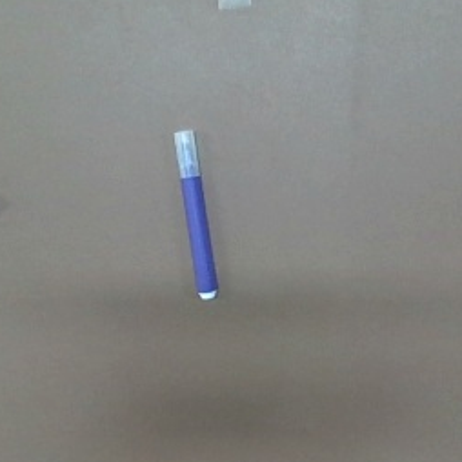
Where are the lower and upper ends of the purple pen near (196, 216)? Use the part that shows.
(209, 299) and (183, 131)

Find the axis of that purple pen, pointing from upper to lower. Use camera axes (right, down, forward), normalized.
[0.14, 0.99, 0.04]

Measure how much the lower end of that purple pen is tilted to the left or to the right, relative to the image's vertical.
9° right

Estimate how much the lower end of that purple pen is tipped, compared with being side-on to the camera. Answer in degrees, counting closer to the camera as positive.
-1

